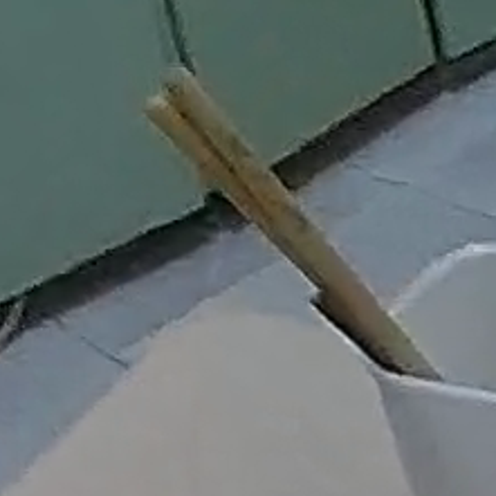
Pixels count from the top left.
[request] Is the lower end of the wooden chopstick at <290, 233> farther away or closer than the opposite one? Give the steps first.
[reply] Ends: lower <423, 381>; upper <159, 83>
Axis, upper to lower (right, down, forward): (0.63, 0.69, 0.36)
Result: farther away
